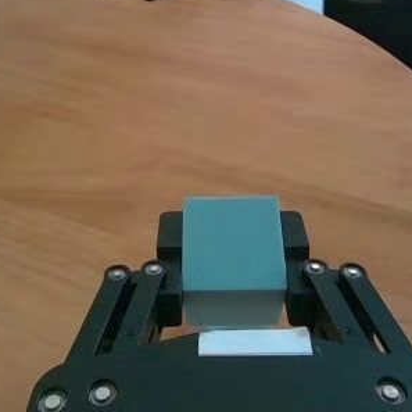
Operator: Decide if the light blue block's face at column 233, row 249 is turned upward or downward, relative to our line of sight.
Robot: Upward
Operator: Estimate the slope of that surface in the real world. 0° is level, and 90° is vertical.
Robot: 4°
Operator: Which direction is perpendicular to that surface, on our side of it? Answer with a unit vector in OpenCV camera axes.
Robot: [-0.04, -0.56, -0.83]
